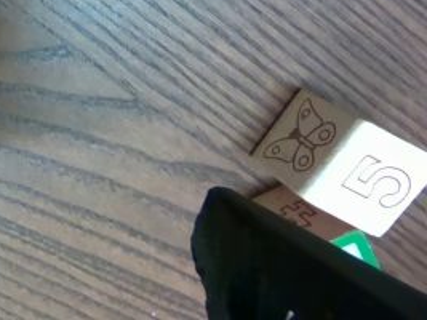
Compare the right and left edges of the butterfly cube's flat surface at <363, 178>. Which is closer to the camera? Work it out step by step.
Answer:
Normal (right, down, forward): (0.40, 0.38, -0.83)
Result: left
